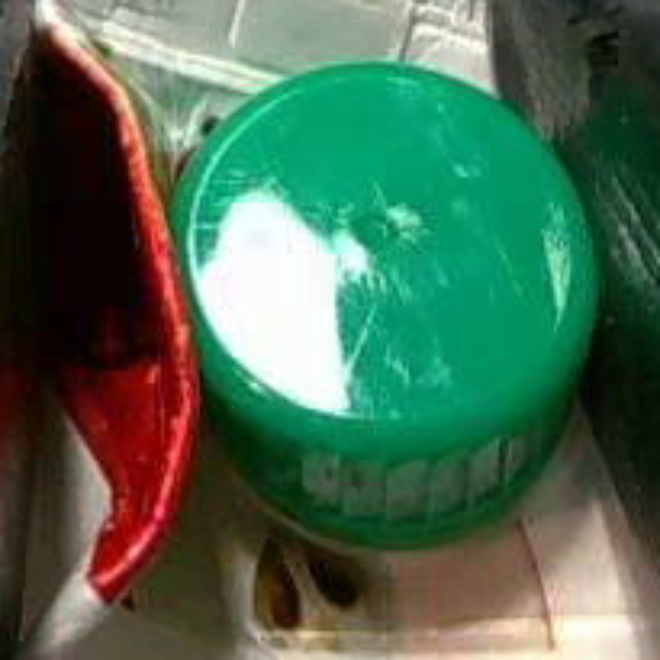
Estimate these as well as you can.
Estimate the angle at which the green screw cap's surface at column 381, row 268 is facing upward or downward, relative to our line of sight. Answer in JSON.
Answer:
{"direction": "up", "degrees": 23}
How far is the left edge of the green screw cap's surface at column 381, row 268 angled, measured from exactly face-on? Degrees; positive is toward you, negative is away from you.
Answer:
6
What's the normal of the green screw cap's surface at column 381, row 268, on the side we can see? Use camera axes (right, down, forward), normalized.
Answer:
x=0.06, y=-0.35, z=-0.94
